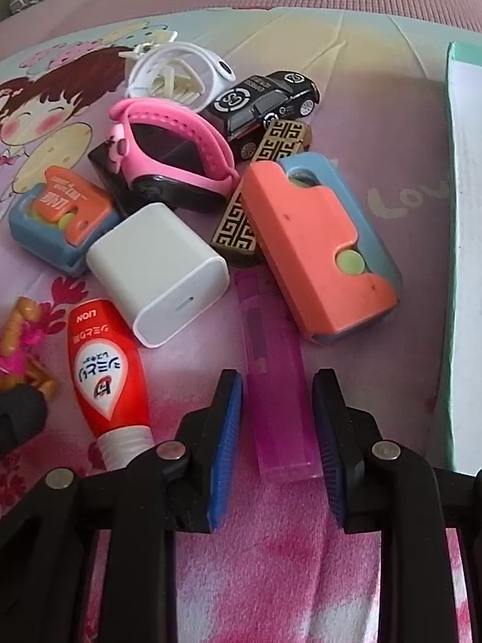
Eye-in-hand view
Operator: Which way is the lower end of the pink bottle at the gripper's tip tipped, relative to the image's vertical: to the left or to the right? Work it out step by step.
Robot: Ends: lower (x=290, y=482); upper (x=255, y=267)
Result: right
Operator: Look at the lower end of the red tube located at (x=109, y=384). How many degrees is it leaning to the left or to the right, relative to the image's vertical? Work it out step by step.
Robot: Ends: lower (x=129, y=466); upper (x=94, y=299)
Result: 12° right
